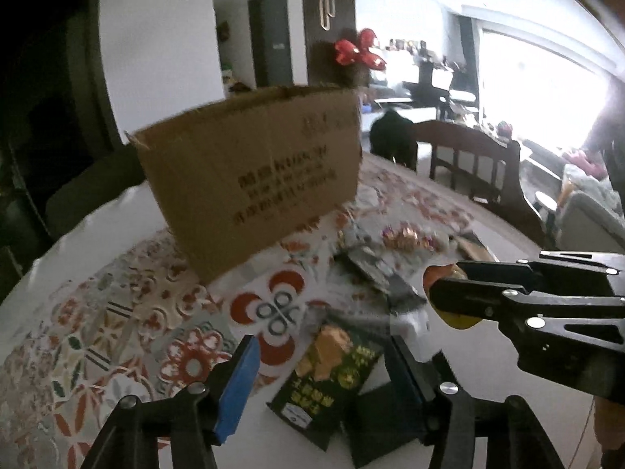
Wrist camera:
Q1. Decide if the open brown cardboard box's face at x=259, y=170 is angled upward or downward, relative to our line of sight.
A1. downward

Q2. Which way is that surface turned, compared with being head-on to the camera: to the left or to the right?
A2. to the right

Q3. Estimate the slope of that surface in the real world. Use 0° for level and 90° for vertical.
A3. 88°

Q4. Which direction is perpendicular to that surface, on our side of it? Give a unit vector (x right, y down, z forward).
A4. (0.65, 0.48, -0.59)

